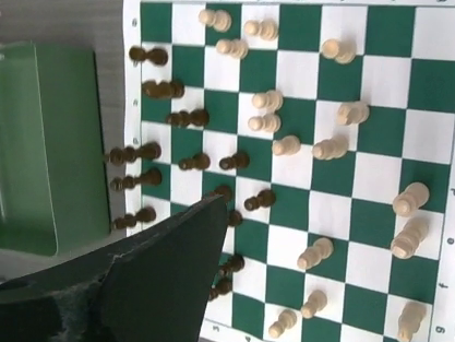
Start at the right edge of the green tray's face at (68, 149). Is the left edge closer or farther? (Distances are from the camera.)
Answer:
closer
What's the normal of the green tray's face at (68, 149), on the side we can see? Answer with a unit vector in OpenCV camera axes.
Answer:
x=0.81, y=0.05, z=-0.58
